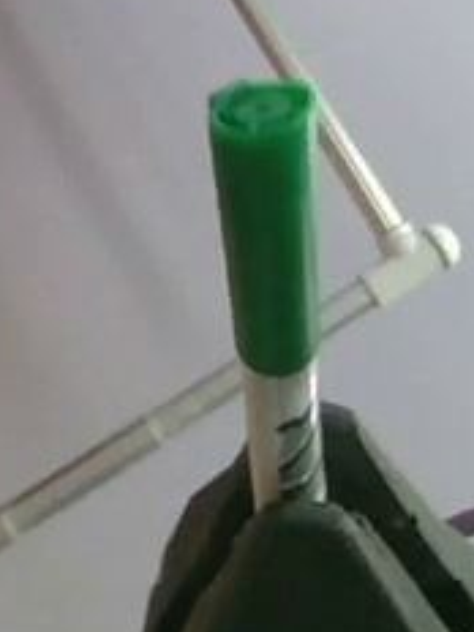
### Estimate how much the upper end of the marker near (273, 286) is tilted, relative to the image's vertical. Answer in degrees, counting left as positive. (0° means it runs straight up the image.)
4

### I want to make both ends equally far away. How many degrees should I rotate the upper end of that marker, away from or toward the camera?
turn it away from the camera by 50 degrees

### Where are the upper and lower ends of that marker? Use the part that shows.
(257, 81) and (290, 506)

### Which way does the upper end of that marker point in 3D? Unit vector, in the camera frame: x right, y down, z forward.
x=-0.07, y=-0.65, z=-0.75

